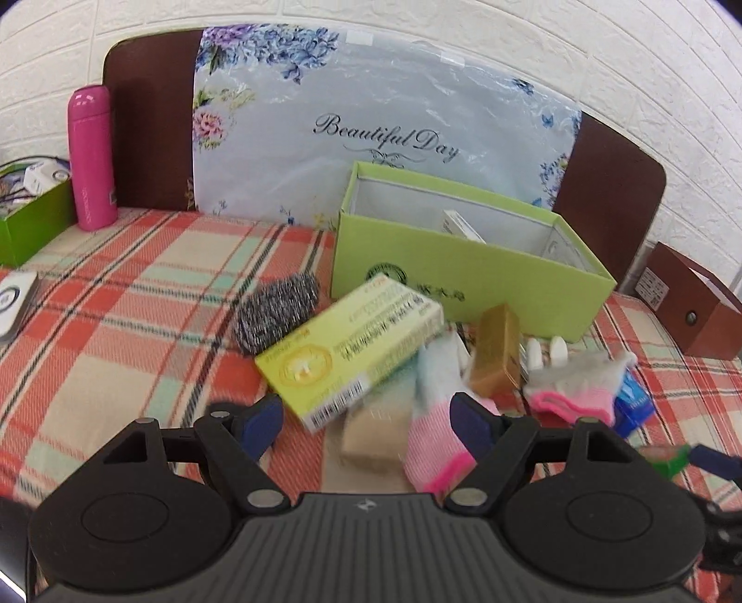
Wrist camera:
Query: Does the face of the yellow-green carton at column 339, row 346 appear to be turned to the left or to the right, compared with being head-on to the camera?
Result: left
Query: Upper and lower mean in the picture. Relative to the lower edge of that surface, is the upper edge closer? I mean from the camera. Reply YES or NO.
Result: NO
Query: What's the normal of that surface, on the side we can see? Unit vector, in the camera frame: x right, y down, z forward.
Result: (-0.22, -0.73, -0.64)
